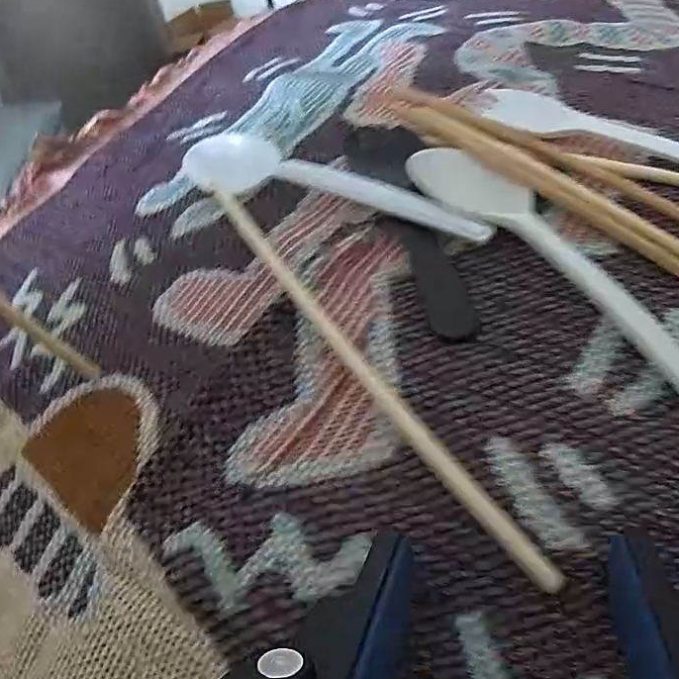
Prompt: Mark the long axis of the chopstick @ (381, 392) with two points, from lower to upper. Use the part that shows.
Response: (558, 590) and (214, 187)

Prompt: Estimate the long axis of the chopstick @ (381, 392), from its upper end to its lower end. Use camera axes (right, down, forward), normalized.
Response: (0.46, 0.54, -0.70)

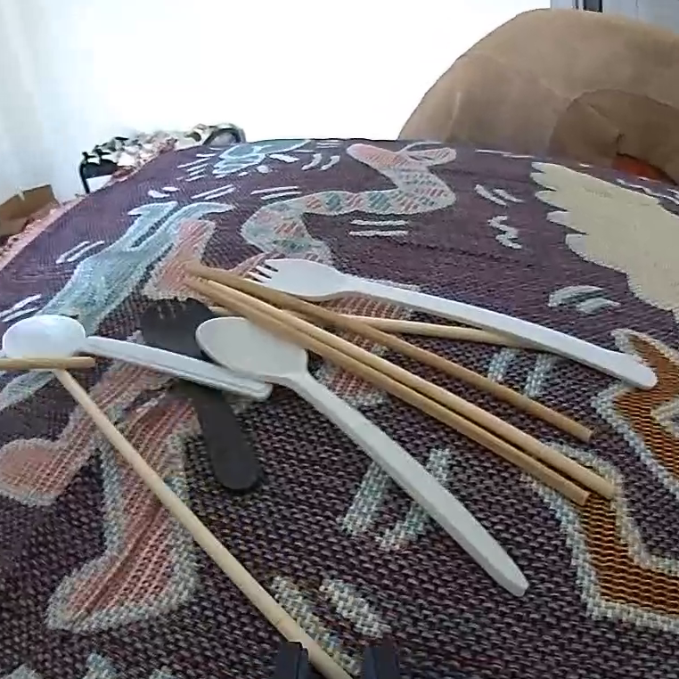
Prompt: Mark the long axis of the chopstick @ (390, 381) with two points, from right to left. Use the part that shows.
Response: (585, 502) and (185, 276)

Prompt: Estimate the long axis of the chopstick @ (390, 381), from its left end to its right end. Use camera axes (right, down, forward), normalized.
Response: (0.72, 0.38, -0.59)

